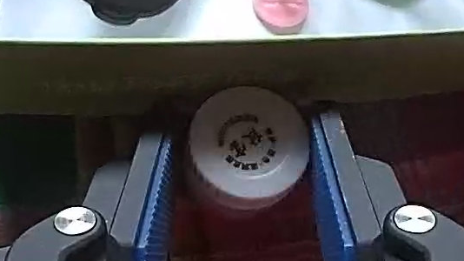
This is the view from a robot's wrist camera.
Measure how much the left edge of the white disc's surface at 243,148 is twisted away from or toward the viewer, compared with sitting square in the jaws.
toward the viewer by 6 deg

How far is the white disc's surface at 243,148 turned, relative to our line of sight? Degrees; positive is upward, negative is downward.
24

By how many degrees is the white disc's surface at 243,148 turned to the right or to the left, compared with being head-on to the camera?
to the right by 7 deg

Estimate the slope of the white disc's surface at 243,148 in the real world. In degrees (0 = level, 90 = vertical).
3 deg

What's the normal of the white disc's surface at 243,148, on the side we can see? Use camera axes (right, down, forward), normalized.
(0.10, -0.43, -0.90)

